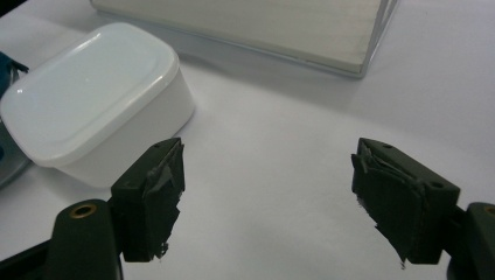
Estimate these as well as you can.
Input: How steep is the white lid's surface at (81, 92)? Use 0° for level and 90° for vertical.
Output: 1°
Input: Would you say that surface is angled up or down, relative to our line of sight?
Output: up
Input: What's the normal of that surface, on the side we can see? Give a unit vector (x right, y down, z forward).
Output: [-0.16, -0.53, -0.84]
